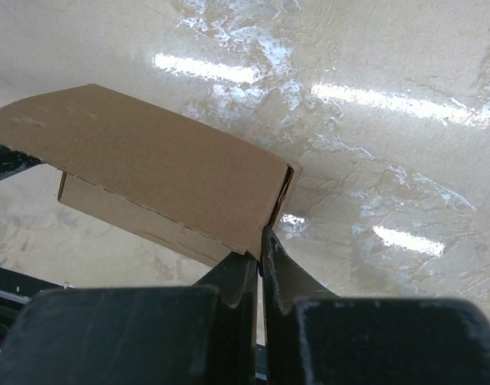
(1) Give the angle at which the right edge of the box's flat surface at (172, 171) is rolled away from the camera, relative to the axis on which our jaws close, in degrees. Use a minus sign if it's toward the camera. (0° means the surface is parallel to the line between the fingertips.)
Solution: 15
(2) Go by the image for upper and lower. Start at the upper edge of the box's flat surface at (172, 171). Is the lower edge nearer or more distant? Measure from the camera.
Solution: nearer
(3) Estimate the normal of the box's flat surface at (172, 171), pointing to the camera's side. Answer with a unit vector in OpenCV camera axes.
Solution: x=0.22, y=-0.70, z=-0.67
